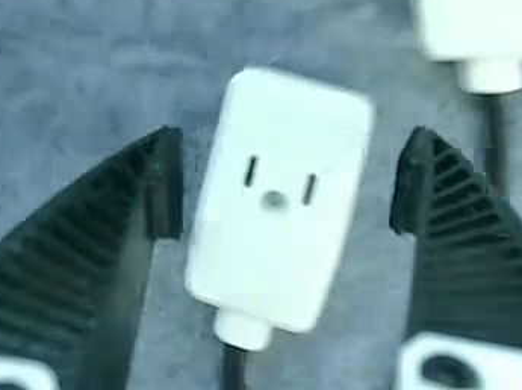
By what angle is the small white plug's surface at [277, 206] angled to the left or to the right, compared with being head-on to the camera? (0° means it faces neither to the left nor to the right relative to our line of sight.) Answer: 5° to the left.
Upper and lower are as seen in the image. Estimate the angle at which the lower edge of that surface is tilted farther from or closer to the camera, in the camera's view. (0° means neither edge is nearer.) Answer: 9° farther from the camera.
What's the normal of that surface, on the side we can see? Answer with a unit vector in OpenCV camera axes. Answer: [-0.11, 0.13, -0.98]
